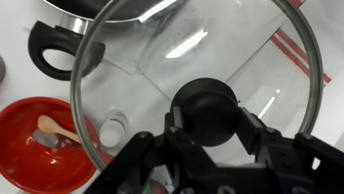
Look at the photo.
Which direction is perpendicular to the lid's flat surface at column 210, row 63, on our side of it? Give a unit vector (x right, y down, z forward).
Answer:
x=0.04, y=0.24, z=-0.97
